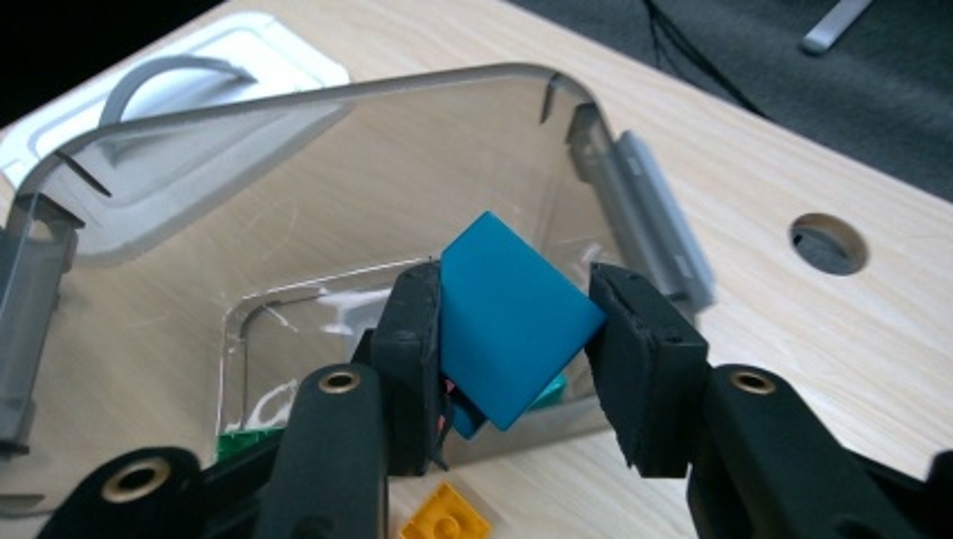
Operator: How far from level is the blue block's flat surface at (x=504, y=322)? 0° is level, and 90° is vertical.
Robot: 17°
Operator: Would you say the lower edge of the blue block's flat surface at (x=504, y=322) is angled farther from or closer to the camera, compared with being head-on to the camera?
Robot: Closer
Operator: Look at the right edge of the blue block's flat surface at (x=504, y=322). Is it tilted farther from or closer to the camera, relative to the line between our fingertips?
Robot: Closer
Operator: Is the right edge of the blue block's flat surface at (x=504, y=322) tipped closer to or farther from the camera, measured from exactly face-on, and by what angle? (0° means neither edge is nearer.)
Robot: 6° closer
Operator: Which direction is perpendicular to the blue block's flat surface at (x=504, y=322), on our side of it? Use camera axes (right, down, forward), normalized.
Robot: x=-0.15, y=-0.26, z=-0.95
